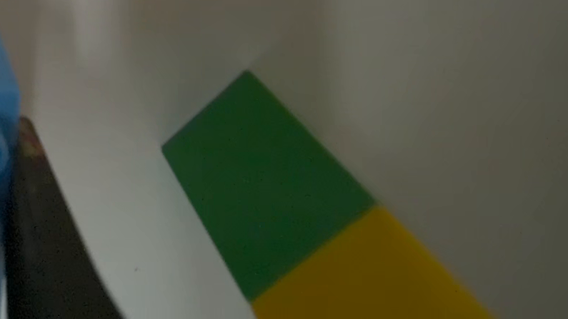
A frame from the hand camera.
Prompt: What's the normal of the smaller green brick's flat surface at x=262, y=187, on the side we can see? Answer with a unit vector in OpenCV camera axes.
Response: [-0.44, -0.45, -0.78]

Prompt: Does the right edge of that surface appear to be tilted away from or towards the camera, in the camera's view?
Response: towards

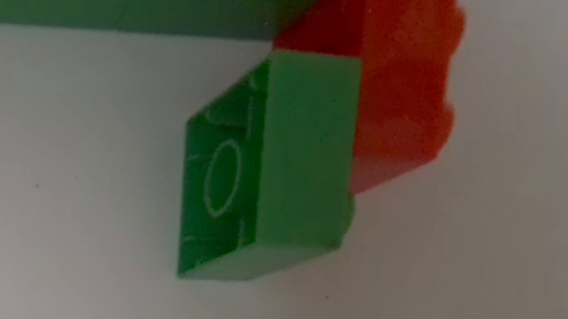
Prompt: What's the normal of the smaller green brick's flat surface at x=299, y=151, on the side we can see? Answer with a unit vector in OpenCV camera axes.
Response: [0.52, -0.25, -0.82]

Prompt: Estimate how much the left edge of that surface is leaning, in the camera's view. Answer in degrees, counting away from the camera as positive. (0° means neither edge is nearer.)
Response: -33

